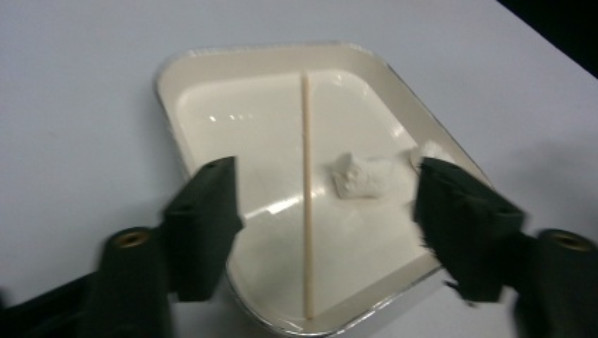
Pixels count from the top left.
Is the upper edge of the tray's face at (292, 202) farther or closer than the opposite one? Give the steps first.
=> Normal (right, down, forward): (0.26, -0.56, -0.78)
Result: farther
